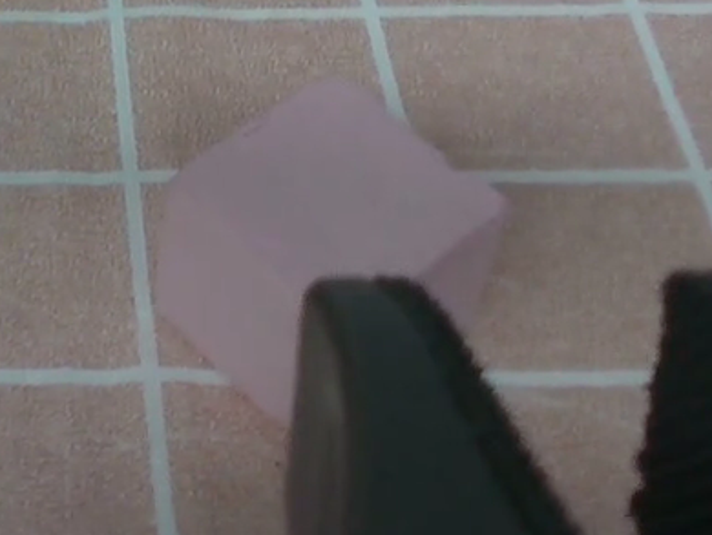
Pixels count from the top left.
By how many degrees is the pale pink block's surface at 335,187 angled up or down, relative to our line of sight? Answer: 40° up
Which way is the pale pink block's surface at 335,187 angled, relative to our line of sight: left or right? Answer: right
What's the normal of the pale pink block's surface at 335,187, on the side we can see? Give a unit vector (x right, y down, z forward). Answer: (0.16, -0.59, -0.79)
